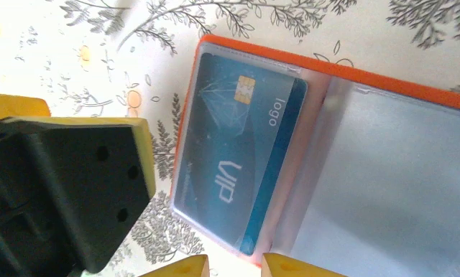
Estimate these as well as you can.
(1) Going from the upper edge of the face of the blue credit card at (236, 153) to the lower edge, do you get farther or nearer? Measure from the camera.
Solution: farther
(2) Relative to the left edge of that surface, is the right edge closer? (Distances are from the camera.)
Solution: yes
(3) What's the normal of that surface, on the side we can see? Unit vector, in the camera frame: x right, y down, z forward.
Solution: [-0.54, 0.13, -0.83]
